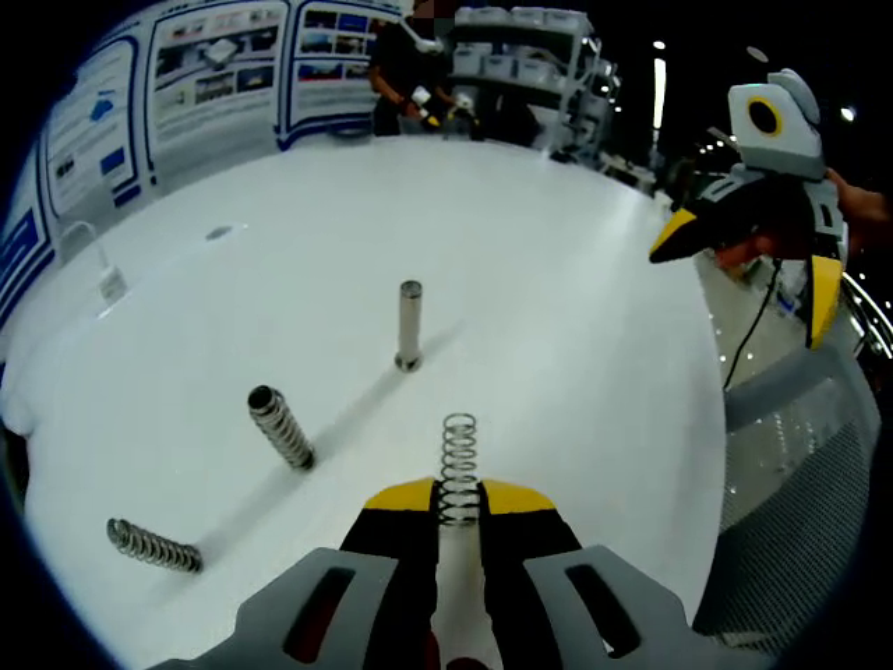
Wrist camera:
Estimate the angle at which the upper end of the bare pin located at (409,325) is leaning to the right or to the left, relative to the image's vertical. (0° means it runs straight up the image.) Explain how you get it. Ends: upper (411,280); lower (408,370)
Result: 2° to the right
